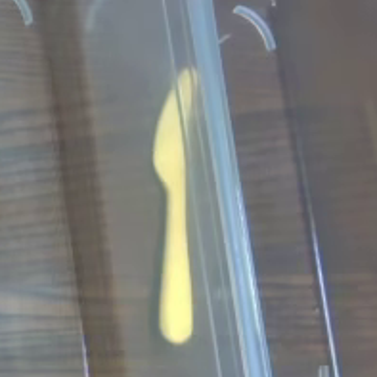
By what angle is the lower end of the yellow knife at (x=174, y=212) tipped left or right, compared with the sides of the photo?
2° right
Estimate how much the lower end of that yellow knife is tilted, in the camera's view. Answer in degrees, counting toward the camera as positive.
2
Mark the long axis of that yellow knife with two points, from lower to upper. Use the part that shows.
(x=178, y=343) and (x=170, y=73)
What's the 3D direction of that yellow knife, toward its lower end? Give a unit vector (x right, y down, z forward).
(0.07, 1.00, -0.07)
